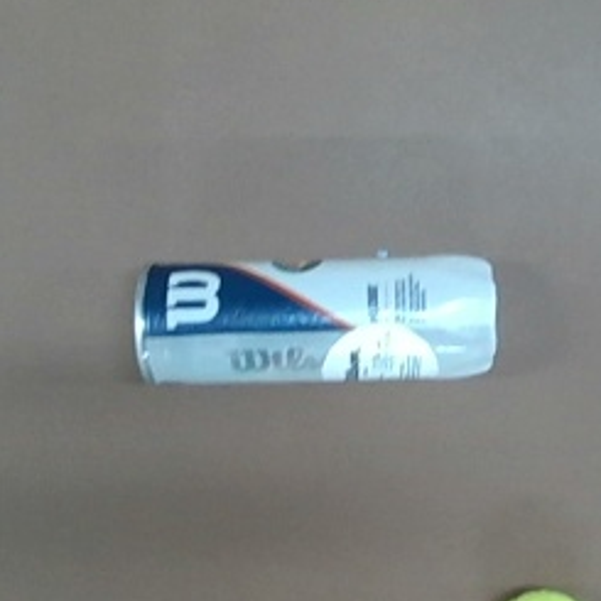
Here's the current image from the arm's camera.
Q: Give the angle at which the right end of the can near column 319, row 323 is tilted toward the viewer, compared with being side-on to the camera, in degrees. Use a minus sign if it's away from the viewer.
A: 2
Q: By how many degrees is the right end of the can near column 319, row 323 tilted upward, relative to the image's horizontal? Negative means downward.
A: 1
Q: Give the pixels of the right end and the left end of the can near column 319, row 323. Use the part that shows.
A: column 497, row 319 and column 137, row 326
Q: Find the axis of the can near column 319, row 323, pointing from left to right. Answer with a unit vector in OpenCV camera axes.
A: x=1.00, y=-0.02, z=-0.05
